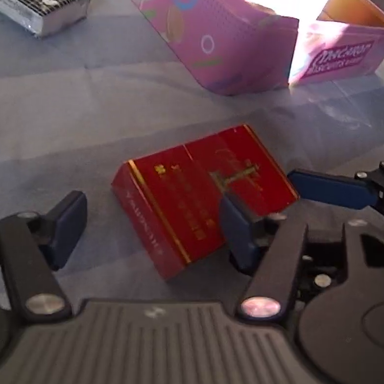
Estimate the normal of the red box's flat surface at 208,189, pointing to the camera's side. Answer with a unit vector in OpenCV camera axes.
x=0.43, y=-0.46, z=-0.78
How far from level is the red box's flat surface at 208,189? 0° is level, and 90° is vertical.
5 deg
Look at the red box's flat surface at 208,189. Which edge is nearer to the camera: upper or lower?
lower
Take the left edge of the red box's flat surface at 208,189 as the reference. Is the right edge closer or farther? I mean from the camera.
farther
